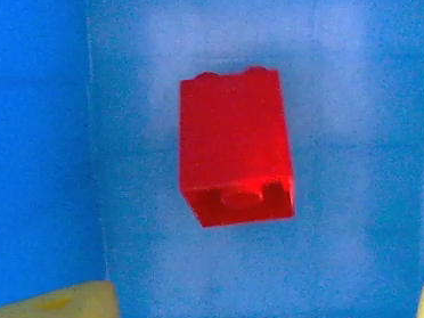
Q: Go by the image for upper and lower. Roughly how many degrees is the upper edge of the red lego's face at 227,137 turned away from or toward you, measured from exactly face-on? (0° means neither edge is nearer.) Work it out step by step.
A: Normal (right, down, forward): x=-0.15, y=-0.41, z=-0.90
Result: 27° away from me
